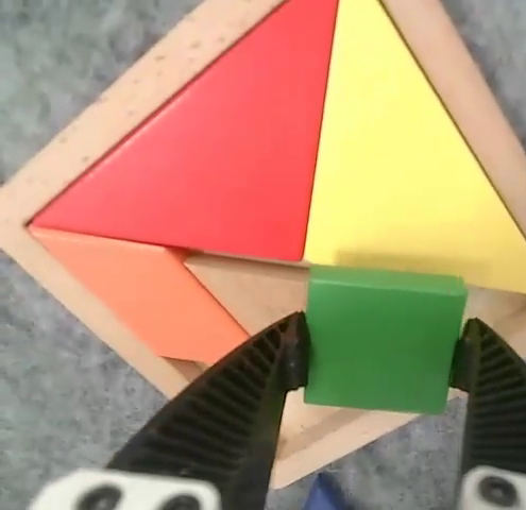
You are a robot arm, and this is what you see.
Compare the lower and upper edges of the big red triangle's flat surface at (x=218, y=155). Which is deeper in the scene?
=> lower
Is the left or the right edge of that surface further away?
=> left
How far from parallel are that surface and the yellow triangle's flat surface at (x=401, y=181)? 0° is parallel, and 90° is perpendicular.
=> 1°
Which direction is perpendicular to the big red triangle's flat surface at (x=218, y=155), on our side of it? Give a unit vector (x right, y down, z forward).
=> x=-0.13, y=0.40, z=-0.91
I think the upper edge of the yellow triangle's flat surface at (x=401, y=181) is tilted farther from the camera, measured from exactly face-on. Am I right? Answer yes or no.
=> no
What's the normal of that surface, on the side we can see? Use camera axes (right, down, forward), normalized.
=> x=-0.14, y=0.41, z=-0.90
